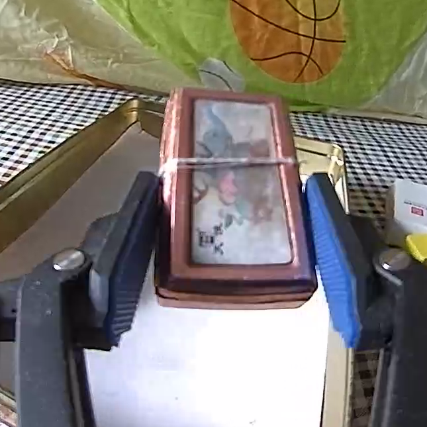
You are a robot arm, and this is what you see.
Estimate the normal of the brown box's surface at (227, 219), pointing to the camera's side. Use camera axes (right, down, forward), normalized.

x=0.07, y=-0.43, z=-0.90

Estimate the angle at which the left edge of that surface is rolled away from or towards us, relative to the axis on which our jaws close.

towards by 5°

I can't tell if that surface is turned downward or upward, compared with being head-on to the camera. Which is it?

up

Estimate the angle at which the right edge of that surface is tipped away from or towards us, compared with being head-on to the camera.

away by 6°

